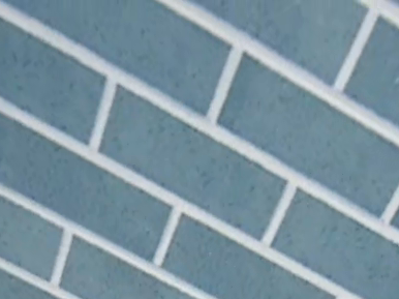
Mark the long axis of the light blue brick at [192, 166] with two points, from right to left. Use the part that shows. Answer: [273, 213] and [108, 117]
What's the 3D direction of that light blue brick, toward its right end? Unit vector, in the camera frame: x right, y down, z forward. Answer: [0.90, 0.43, 0.02]
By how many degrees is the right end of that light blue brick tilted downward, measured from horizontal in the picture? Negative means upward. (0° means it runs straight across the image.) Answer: 30
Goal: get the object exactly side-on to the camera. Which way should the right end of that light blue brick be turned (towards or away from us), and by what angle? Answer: turn it 1 degree towards us
